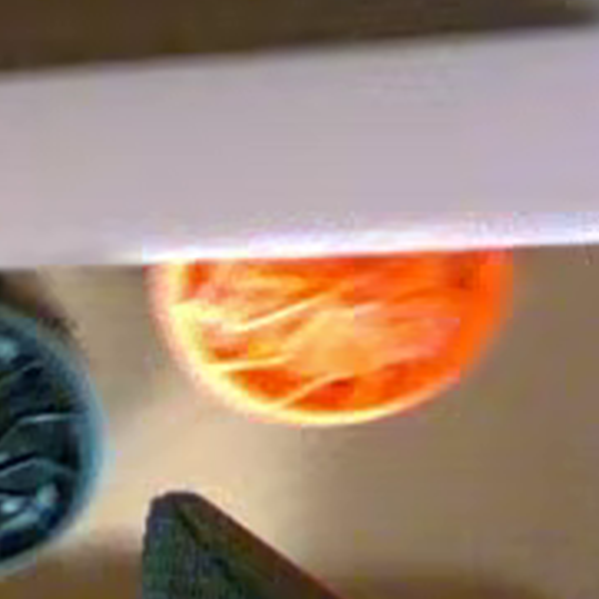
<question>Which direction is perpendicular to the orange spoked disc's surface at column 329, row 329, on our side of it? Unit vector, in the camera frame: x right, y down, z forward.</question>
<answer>x=0.23, y=0.28, z=-0.93</answer>
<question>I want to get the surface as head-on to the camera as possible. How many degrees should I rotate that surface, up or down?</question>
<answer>Turn it up by 18°.</answer>
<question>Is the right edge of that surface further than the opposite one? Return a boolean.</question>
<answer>True</answer>
